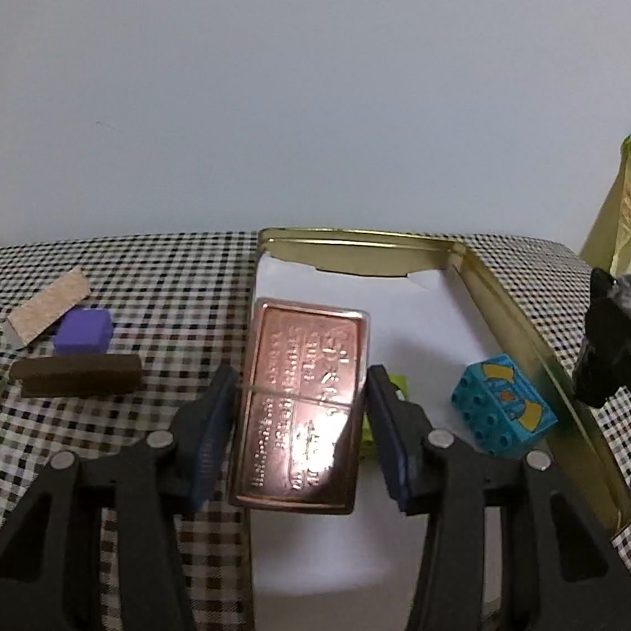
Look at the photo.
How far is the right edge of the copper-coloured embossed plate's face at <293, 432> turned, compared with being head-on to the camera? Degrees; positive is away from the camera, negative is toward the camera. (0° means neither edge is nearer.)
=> 4
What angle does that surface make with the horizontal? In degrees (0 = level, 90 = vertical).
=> 29°
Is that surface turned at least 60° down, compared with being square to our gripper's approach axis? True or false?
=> False
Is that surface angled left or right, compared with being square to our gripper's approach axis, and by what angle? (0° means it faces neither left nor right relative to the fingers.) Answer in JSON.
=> {"direction": "right", "degrees": 7}
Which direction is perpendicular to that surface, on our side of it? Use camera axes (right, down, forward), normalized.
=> x=0.14, y=-0.36, z=-0.92
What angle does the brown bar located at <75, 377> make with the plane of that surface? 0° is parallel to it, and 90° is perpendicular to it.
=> 9°
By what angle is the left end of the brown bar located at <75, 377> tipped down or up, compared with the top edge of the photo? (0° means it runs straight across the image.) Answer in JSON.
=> {"direction": "down", "degrees": 2}
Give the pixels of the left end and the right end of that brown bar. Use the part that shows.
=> <9, 378> and <142, 373>
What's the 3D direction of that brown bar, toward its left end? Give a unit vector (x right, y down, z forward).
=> x=-0.93, y=0.11, z=-0.35
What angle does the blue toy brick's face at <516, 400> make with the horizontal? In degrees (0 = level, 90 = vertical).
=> 5°
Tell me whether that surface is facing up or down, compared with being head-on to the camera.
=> Up
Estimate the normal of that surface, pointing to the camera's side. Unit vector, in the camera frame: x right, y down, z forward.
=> x=0.02, y=-0.78, z=-0.63
